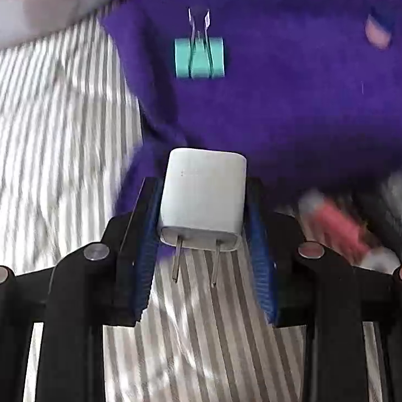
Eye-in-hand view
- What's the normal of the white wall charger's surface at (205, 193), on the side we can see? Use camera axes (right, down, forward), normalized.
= [0.07, -0.25, -0.96]
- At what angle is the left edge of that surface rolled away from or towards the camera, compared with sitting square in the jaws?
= towards by 3°
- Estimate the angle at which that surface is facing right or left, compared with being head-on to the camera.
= right by 5°
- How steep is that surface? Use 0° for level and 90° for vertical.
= 10°
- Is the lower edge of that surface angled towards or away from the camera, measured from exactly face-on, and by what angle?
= towards by 16°
